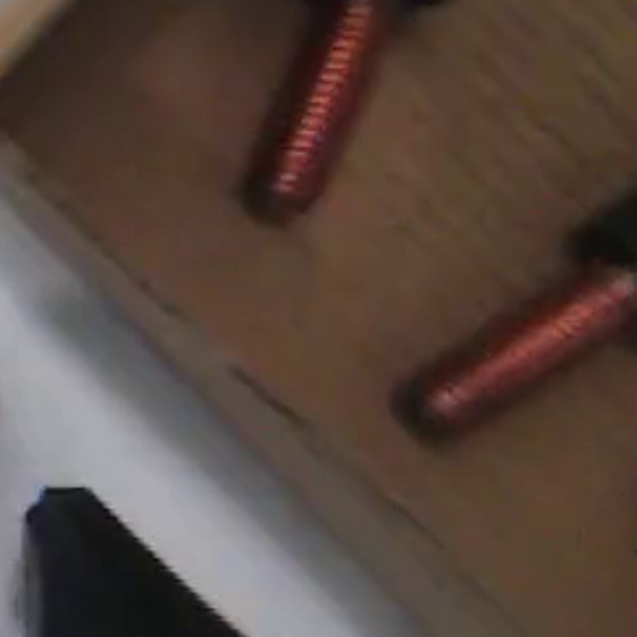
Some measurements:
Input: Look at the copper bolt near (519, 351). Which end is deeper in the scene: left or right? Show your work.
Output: Ends: left (410, 427); right (634, 270)
Axis, right to left (right, down, forward): x=-0.78, y=0.60, z=-0.18
Result: Right.
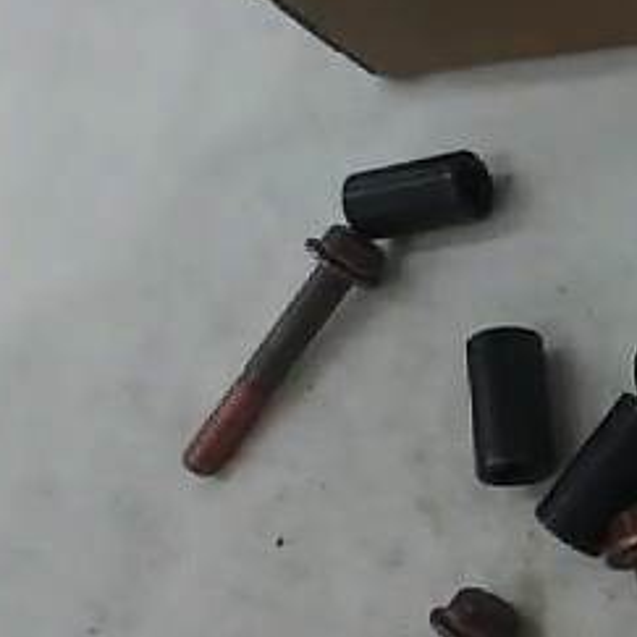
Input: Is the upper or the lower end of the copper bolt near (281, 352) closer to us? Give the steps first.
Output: Ends: lower (196, 472); upper (362, 236)
Axis, upper to lower (right, down, forward): x=-0.54, y=0.82, z=0.18
Result: Upper.
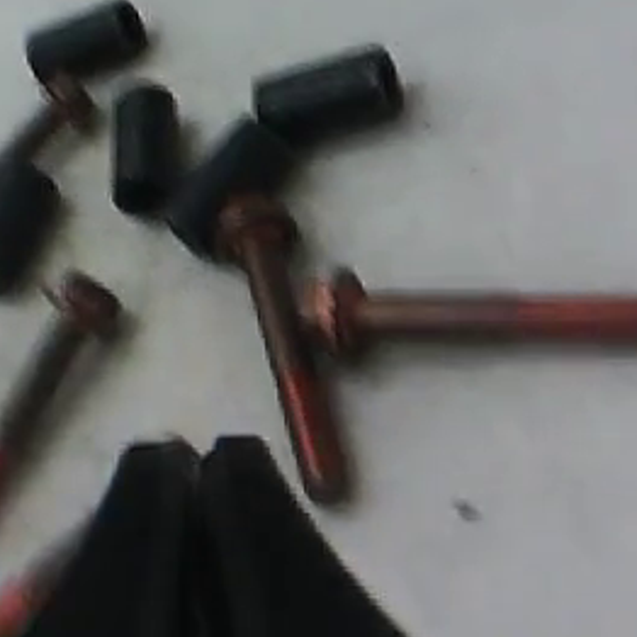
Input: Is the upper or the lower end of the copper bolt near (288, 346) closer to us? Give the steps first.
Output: Ends: lower (333, 503); upper (245, 196)
Axis, upper to lower (right, down, forward): x=0.23, y=0.75, z=-0.62
Result: Lower.
